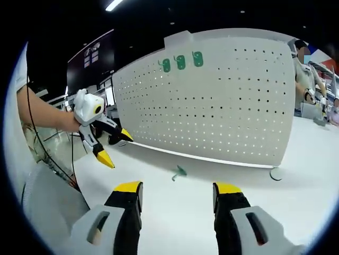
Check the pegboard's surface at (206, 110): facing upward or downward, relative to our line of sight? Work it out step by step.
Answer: Normal (right, down, forward): (-0.54, 0.35, -0.76)
Result: down
